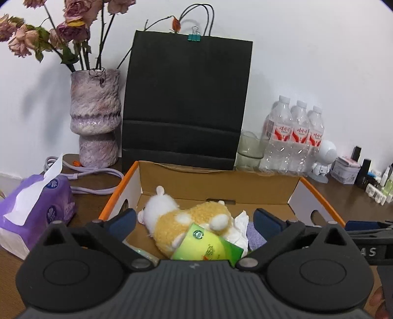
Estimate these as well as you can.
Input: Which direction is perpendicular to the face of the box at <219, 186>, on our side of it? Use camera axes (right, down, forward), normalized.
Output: (0.02, 0.38, -0.92)
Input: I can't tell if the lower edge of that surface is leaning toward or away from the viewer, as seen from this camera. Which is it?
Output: away
